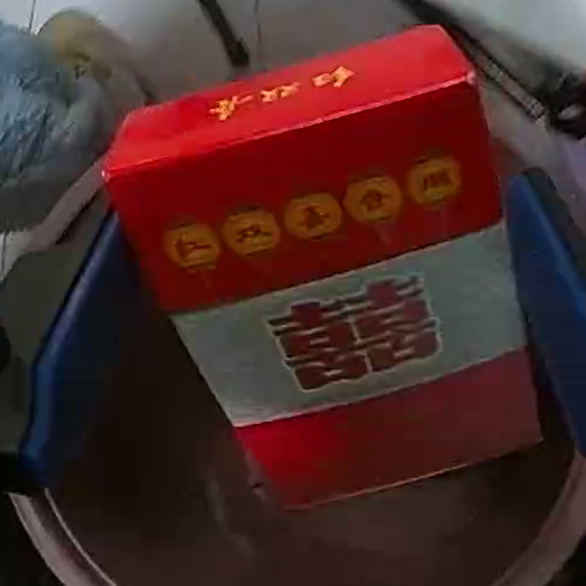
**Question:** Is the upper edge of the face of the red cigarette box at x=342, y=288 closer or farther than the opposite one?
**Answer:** closer

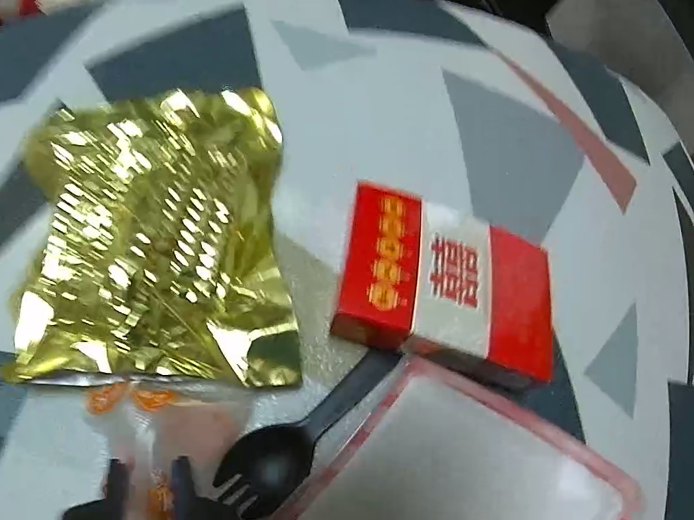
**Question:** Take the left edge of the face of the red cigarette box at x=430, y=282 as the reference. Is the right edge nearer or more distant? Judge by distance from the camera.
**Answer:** more distant

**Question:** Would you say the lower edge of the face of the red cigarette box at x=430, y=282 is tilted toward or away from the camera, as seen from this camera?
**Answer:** toward

